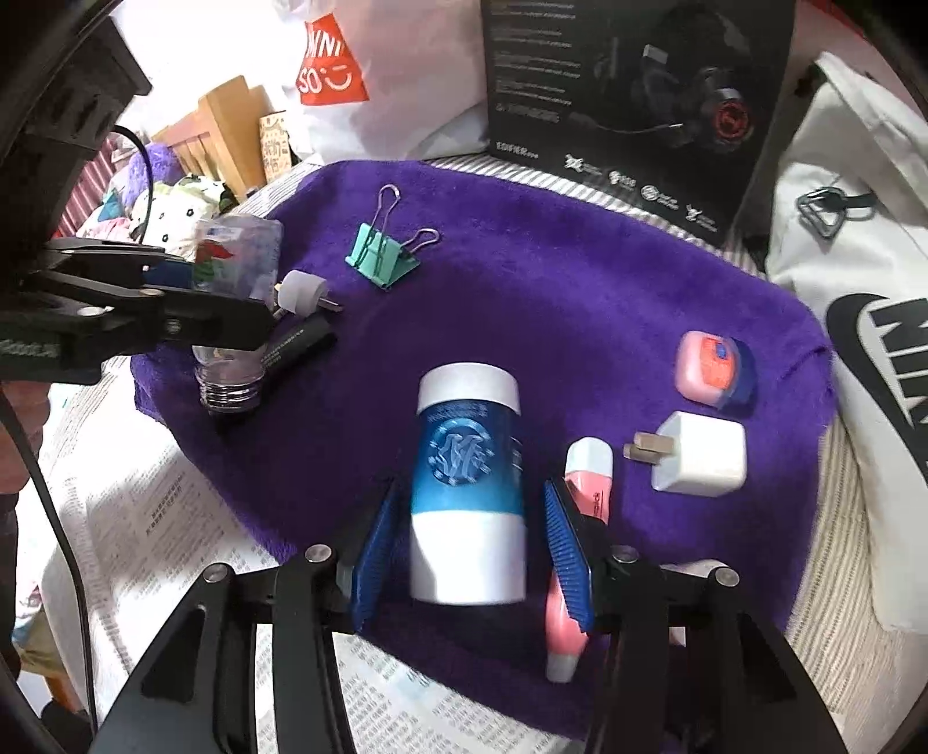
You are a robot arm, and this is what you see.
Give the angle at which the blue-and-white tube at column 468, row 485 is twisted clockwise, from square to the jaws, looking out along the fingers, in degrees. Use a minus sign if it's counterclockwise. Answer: -1
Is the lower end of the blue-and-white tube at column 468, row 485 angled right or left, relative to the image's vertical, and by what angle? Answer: 1° right.
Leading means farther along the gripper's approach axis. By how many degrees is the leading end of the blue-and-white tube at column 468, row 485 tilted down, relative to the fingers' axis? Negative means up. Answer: -48
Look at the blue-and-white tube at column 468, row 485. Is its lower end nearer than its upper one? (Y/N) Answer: Y
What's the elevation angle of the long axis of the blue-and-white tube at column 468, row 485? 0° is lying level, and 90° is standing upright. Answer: 0°.
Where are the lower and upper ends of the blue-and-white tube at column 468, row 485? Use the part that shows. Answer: column 470, row 606 and column 467, row 362
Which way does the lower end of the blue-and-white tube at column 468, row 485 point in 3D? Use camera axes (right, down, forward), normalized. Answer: [0.01, 0.87, -0.50]
